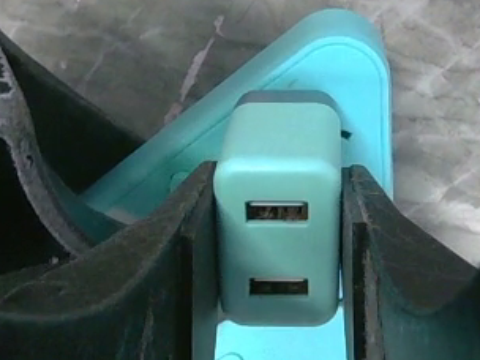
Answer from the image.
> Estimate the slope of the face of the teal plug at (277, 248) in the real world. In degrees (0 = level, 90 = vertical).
11°
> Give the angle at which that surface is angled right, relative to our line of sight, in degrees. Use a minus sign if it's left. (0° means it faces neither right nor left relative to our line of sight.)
-3
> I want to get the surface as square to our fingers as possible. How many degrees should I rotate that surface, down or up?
turn it down by 30°
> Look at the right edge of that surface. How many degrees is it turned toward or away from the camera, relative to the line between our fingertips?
away by 1°
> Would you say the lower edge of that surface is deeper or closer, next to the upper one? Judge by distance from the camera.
deeper
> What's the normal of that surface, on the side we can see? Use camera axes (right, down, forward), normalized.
[-0.09, 0.46, -0.88]
